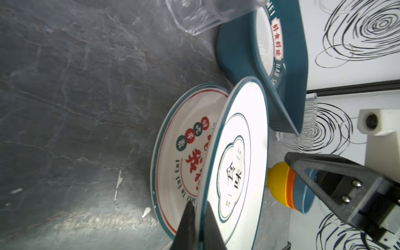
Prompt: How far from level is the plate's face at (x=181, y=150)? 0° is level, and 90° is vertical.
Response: 1 degree.

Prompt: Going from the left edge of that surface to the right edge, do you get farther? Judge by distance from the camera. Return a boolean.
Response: True

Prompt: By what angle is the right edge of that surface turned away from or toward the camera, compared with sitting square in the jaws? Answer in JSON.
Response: {"direction": "away", "degrees": 43}

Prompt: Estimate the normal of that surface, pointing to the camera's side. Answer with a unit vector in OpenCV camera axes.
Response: (0.70, 0.02, -0.71)

